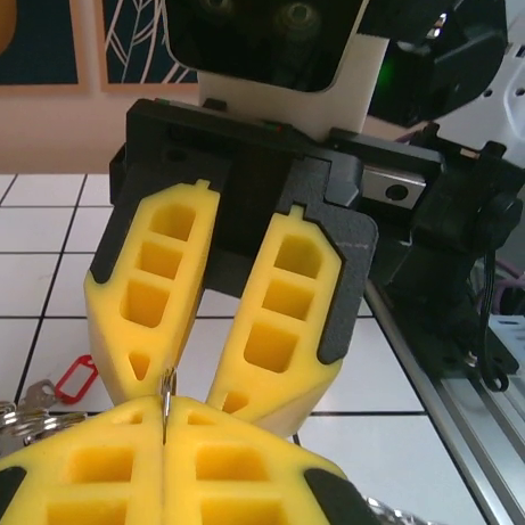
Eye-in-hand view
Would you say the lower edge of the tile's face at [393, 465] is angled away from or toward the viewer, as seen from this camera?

toward

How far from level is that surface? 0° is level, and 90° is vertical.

0°

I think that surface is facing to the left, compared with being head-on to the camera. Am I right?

no

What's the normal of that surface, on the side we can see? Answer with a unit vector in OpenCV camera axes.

x=0.12, y=-0.80, z=-0.58

